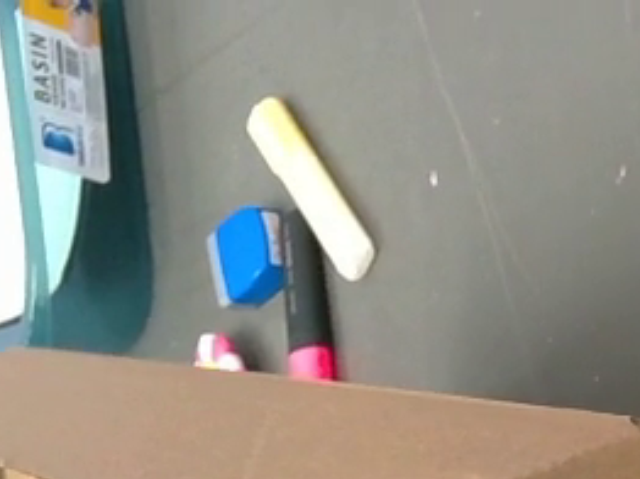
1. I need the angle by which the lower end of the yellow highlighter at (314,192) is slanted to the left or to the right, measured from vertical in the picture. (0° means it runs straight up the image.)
To the right by 34°
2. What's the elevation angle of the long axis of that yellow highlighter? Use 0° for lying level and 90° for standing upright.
3°
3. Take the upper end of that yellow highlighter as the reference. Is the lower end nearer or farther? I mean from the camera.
Nearer
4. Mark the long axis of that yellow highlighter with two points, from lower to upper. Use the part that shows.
(368,273) and (255,105)
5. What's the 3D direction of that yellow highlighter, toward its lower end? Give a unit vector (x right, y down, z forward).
[0.41, 0.63, -0.66]
